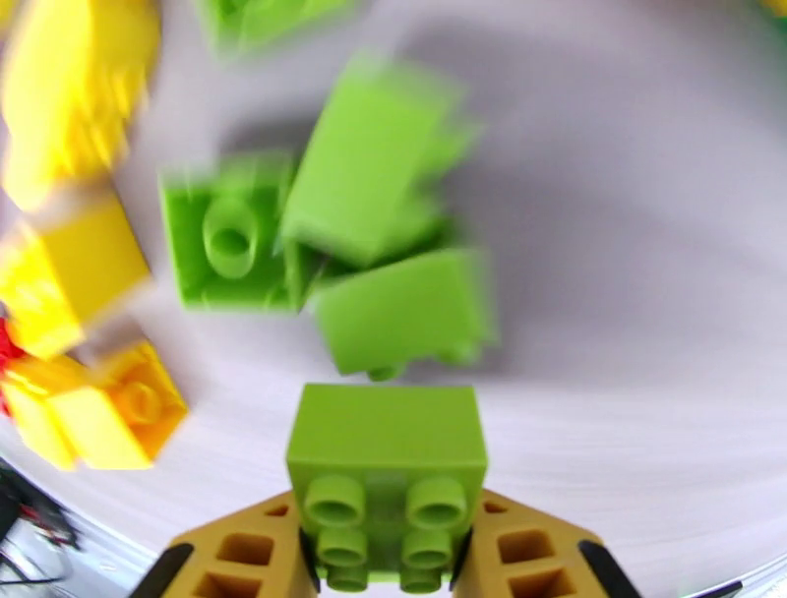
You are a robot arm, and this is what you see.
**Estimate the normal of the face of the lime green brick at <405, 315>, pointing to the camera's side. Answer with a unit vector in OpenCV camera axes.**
(-0.04, 0.35, -0.94)

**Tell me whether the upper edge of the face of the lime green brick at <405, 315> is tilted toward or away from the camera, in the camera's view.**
Toward.

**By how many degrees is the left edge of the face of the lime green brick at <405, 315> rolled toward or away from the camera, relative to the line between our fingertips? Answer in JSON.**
{"direction": "away", "degrees": 3}

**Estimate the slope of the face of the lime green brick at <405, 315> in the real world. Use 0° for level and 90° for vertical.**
4°.

